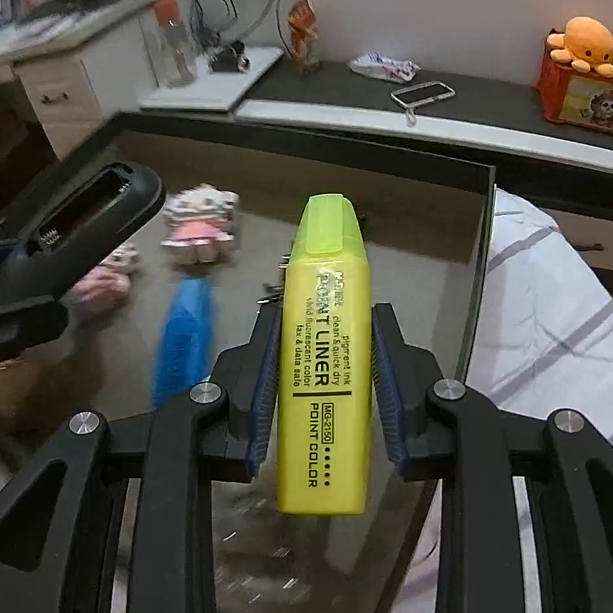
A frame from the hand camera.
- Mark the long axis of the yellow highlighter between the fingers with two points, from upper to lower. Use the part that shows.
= (336, 194) and (318, 515)
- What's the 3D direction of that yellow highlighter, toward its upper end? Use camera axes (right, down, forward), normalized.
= (0.08, -0.92, 0.40)
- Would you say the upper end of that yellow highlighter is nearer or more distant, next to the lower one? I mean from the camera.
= More distant
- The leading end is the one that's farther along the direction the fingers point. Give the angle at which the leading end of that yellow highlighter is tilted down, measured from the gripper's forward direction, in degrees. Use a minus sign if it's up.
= -39
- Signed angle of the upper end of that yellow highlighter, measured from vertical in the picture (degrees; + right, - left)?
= 3
